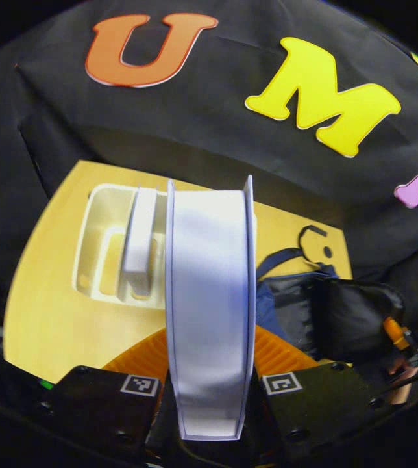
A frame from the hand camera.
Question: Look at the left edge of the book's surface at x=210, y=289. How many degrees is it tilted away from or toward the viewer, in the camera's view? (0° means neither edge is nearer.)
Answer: Toward by 1 degree.

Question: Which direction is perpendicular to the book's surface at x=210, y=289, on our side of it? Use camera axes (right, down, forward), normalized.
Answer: [0.01, -0.21, -0.98]

